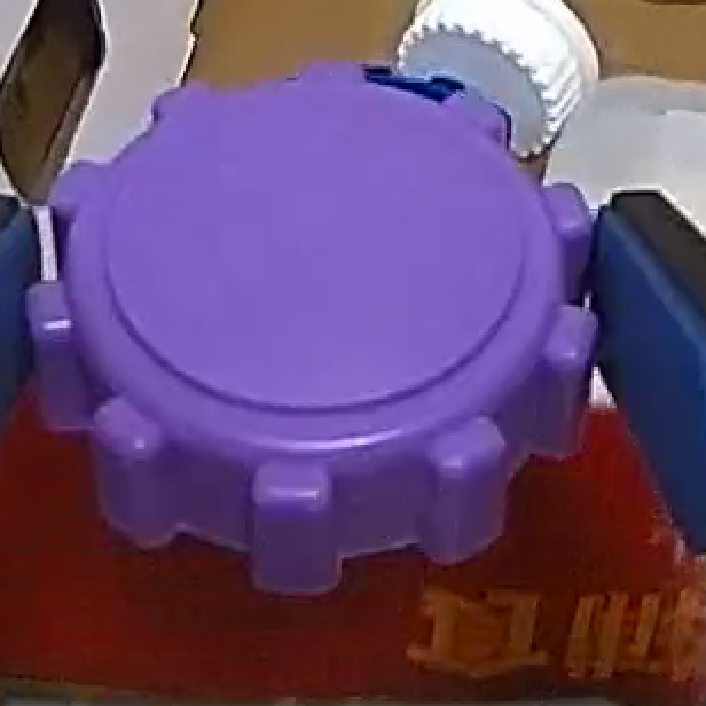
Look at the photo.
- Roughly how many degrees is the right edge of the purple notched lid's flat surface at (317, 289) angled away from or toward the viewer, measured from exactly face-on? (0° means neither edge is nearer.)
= 4 degrees toward the viewer.
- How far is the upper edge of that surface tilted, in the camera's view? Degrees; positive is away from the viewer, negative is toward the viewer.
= 38
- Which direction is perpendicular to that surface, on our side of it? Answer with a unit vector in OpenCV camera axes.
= [-0.04, -0.58, -0.81]
